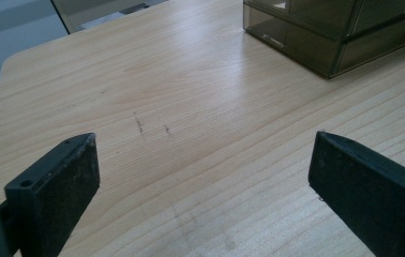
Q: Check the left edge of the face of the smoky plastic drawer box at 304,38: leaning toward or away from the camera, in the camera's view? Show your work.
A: Normal (right, down, forward): x=-0.88, y=0.41, z=-0.23
Result: away from the camera
